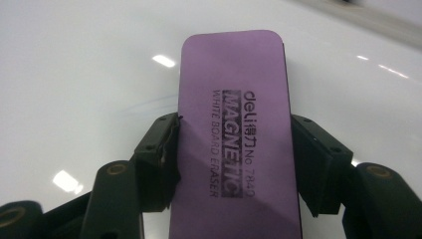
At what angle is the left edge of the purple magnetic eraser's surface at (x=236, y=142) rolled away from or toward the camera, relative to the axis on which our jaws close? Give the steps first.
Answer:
Normal (right, down, forward): [-0.12, -0.23, -0.97]
Line between the fingertips: [1.00, 0.01, 0.01]
Result: away by 7°
